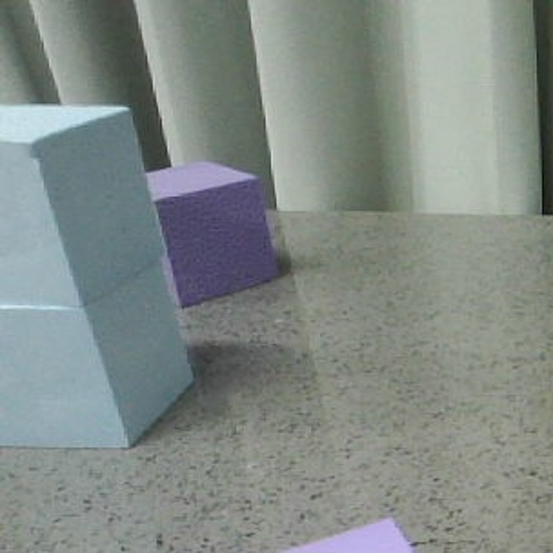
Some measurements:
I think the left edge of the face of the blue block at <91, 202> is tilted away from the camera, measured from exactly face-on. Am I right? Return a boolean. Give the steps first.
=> Normal (right, down, forward): x=0.91, y=0.03, z=-0.41
Result: false
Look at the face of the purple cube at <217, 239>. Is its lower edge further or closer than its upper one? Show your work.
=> Normal (right, down, forward): x=0.50, y=0.19, z=-0.84
Result: further
